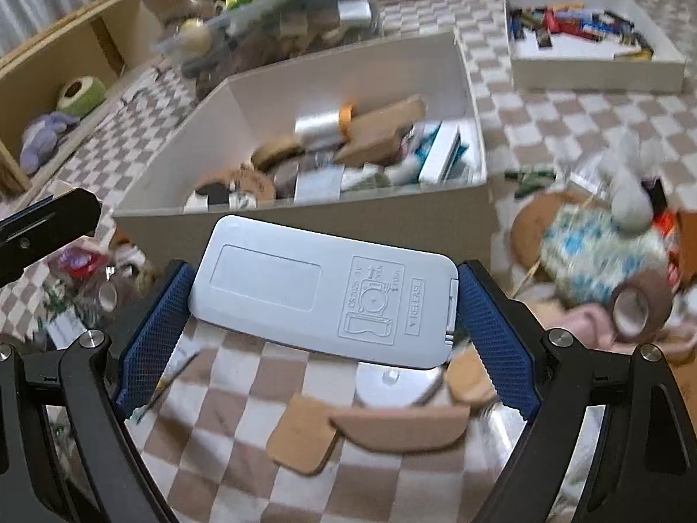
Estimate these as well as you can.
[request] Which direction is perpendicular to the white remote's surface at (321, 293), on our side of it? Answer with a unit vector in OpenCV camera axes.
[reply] x=0.05, y=-0.33, z=-0.94
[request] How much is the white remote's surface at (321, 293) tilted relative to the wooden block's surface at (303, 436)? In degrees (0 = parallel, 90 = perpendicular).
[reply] 27 deg
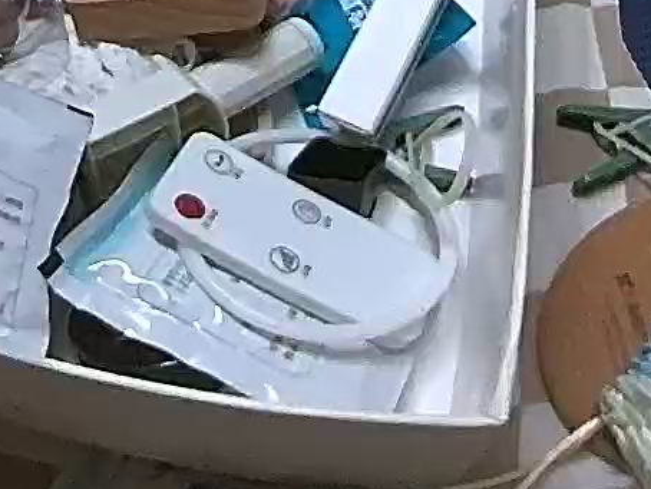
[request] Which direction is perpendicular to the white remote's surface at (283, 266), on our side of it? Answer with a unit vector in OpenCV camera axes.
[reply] x=0.37, y=-0.53, z=-0.76
